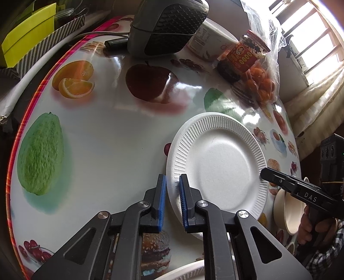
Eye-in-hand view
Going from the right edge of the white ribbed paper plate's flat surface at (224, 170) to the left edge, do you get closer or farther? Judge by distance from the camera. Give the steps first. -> Normal (right, down, forward): (0.33, -0.36, -0.87)
Result: closer
